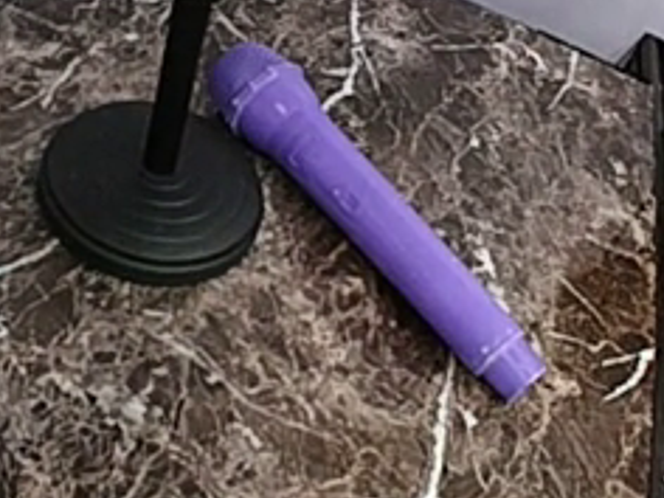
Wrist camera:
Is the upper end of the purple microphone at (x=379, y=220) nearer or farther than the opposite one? farther
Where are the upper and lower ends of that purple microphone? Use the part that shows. (x=223, y=57) and (x=530, y=387)
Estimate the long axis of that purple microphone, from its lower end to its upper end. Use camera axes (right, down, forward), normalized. x=-0.65, y=-0.72, z=0.26
